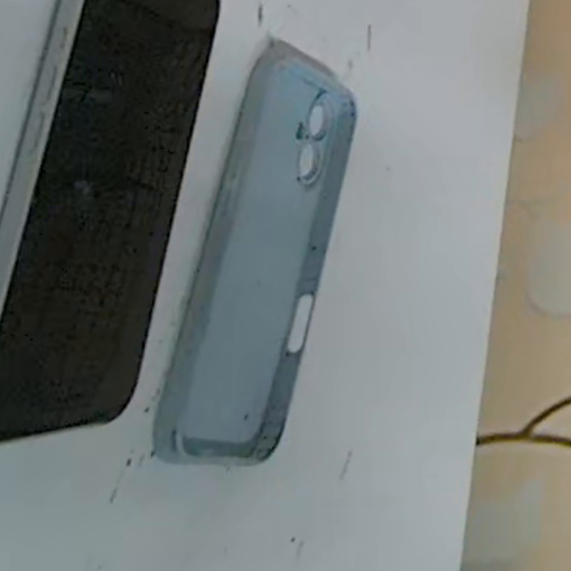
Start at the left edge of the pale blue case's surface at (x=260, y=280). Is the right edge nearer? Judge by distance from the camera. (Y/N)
N

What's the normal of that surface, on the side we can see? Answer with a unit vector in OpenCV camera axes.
[0.87, 0.05, -0.48]

